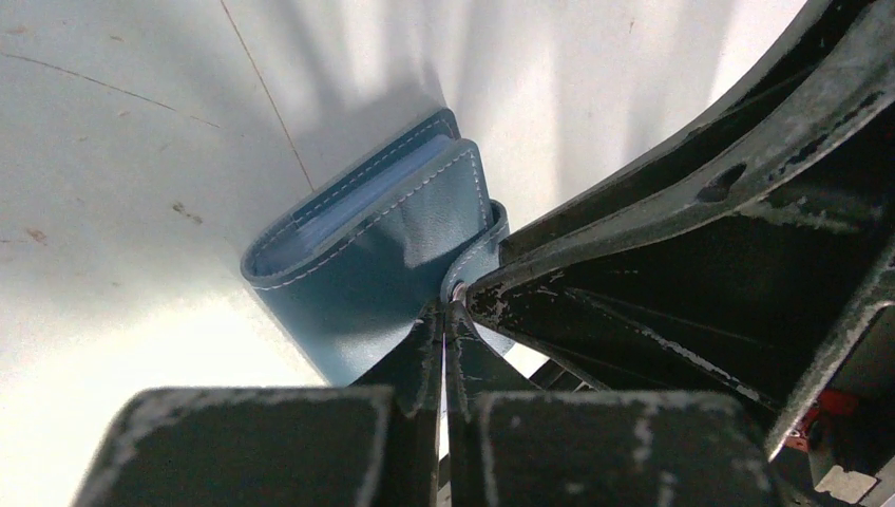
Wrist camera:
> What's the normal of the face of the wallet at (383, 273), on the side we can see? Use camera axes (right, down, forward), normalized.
x=0.63, y=0.39, z=-0.67
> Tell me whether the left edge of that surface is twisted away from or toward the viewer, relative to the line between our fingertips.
Toward.
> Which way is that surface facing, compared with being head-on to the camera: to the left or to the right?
Right.
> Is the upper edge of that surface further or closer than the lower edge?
Closer.
